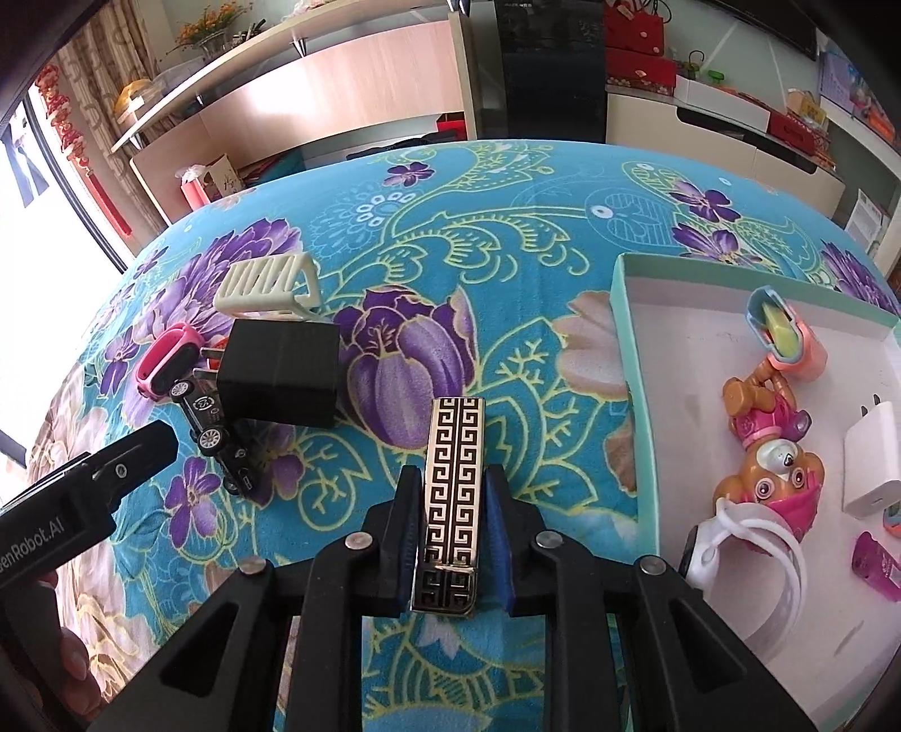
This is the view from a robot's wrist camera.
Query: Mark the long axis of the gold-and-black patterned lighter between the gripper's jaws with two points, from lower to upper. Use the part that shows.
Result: (443,615) and (461,396)
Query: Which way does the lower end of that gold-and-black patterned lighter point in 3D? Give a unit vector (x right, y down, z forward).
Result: (-0.08, 0.82, -0.57)
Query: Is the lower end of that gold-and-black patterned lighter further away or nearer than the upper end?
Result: nearer
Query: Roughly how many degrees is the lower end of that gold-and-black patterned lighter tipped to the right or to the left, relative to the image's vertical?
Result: 5° to the left
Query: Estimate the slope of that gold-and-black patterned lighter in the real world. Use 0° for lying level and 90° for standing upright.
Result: 2°
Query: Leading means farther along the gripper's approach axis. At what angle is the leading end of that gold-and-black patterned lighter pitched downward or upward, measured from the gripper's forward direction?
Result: 44° upward
